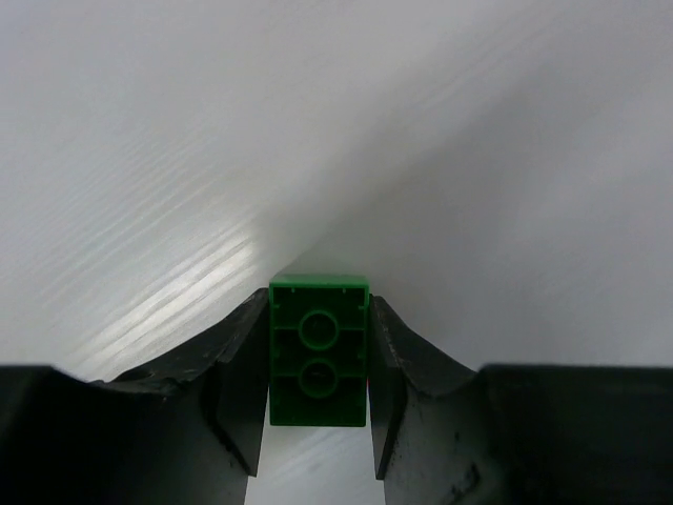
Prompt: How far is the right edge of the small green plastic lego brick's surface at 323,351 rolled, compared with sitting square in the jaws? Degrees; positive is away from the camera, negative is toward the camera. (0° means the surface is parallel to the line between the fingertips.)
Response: 2

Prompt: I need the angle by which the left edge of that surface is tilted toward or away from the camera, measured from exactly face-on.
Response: 0°

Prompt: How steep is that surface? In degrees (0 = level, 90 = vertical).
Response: 7°

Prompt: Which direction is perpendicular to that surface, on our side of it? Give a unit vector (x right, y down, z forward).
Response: (0.03, -0.01, -1.00)

